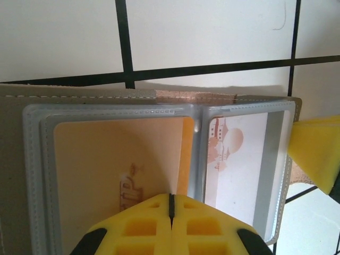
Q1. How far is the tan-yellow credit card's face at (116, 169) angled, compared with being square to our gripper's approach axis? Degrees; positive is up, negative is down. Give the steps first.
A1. Normal (right, down, forward): x=0.44, y=0.21, z=-0.87
Fingers: x=0.00, y=-0.44, z=0.90
Result: 12

